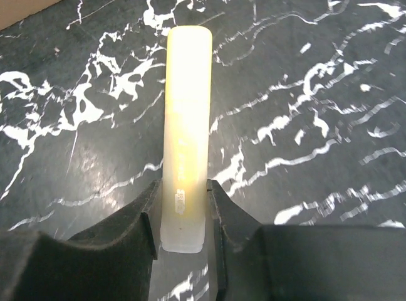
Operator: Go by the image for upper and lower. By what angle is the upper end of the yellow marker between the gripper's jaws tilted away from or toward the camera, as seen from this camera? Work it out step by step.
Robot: Ends: upper [189, 25]; lower [182, 252]
Axis, lower to upper (right, down, forward): x=0.03, y=-1.00, z=-0.06
Result: 2° toward
